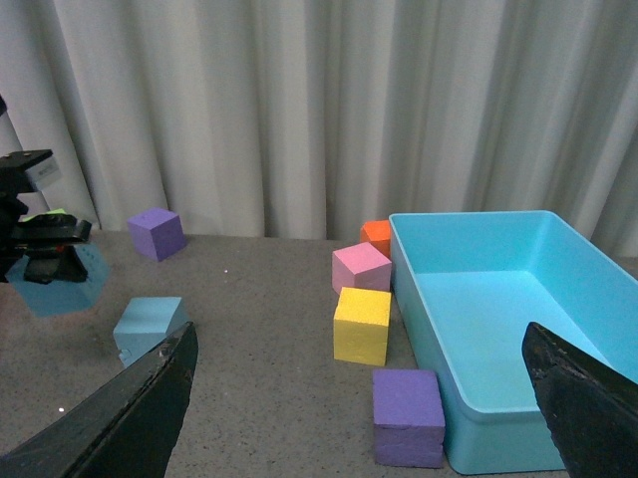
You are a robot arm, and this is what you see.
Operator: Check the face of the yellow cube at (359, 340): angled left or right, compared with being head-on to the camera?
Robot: Left
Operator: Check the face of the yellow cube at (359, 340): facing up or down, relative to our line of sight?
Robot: Down
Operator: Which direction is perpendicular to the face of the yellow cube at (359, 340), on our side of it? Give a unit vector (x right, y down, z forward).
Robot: (-0.23, 0.48, -0.85)
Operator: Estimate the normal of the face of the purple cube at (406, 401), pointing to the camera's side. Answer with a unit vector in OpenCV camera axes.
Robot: (-0.03, -0.86, -0.50)
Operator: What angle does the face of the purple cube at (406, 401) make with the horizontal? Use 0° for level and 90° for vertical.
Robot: 1 degree
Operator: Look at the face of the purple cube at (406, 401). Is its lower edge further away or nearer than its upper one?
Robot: Nearer
